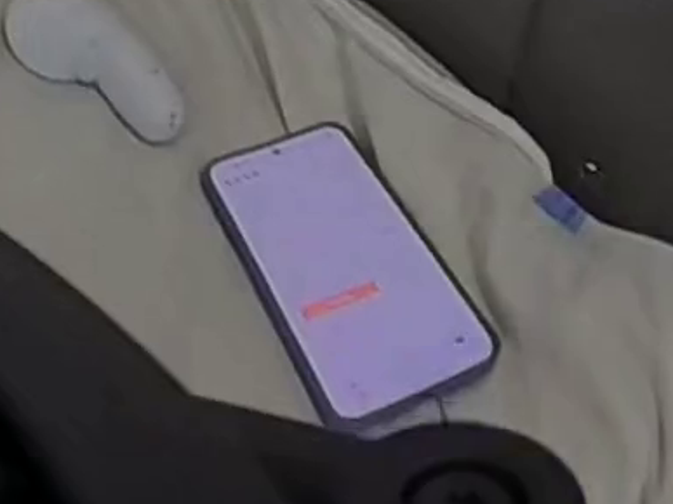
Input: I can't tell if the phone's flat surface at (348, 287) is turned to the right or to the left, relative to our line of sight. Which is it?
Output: To the right.
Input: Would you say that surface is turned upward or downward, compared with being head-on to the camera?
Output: Upward.
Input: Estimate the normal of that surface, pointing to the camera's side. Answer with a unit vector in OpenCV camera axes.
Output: [0.11, -0.65, -0.75]
